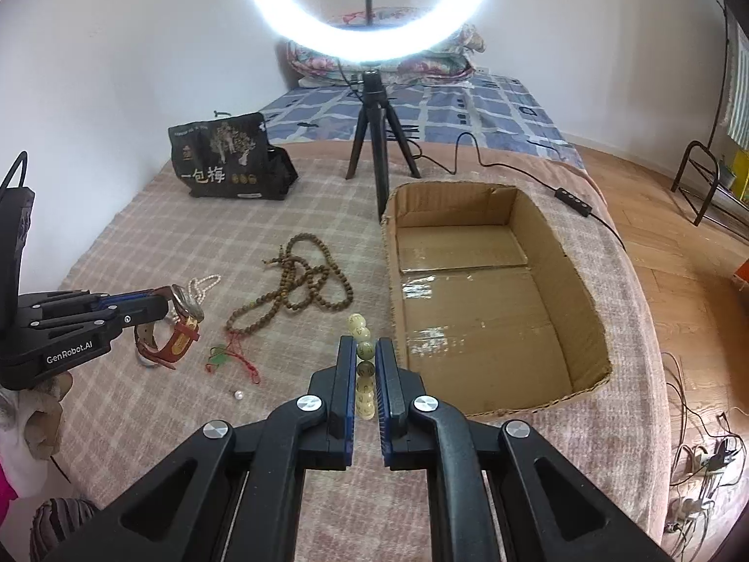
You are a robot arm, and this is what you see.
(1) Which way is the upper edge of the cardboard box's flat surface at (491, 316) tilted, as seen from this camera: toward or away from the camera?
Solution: Away
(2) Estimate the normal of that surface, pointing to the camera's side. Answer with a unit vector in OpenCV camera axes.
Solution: x=-0.06, y=-0.65, z=-0.76
